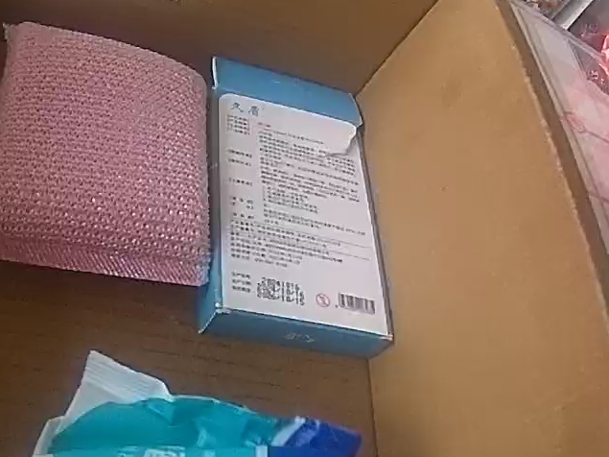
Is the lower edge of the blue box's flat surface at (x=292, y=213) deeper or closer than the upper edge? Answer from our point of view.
Closer
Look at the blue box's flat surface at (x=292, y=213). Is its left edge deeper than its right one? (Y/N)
N
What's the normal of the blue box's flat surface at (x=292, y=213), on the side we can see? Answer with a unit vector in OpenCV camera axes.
(0.43, -0.55, -0.71)
